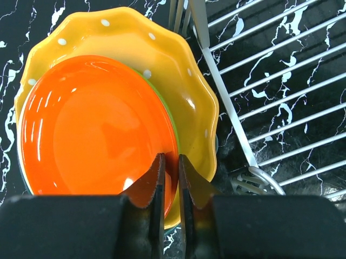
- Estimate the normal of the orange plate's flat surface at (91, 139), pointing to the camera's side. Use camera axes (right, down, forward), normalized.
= (-0.24, 0.07, -0.97)
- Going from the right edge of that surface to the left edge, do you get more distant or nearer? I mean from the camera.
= More distant
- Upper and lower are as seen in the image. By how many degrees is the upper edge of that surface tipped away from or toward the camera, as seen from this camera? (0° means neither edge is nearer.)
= Toward by 8°
